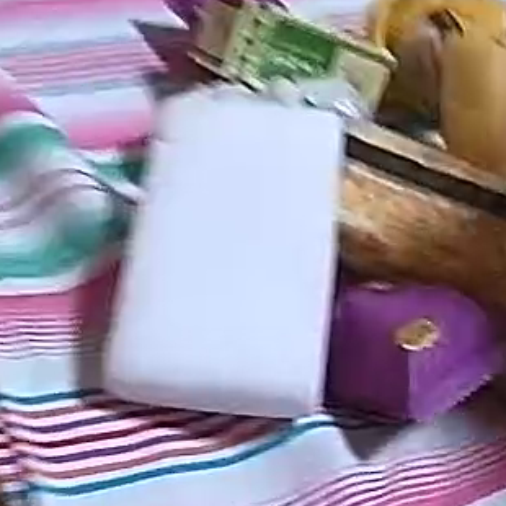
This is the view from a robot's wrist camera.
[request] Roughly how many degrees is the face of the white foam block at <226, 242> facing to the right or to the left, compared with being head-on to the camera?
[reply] right by 2 degrees
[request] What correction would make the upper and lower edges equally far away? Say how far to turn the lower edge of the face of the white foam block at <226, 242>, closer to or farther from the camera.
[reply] turn it farther from the camera by 33 degrees
